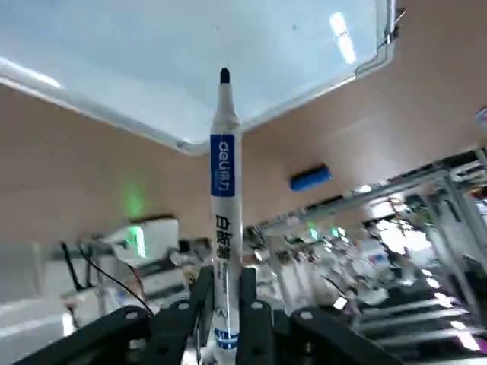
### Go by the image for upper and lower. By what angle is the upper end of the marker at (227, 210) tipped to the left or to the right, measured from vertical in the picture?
0 deg

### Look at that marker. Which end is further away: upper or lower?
the lower end

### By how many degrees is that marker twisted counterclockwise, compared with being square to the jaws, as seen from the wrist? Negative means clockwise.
-1

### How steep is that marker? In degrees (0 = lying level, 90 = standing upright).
62 deg

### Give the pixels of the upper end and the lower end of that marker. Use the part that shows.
(226, 68) and (227, 363)

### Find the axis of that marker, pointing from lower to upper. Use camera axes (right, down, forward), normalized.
[0.00, -0.99, -0.13]

